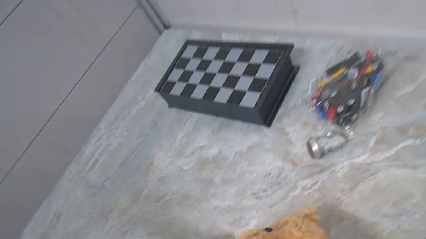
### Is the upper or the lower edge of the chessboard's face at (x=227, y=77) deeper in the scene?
upper

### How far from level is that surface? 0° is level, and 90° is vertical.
1°

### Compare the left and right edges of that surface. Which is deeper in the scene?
left

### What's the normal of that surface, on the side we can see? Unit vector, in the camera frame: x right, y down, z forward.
[-0.52, -0.63, -0.58]

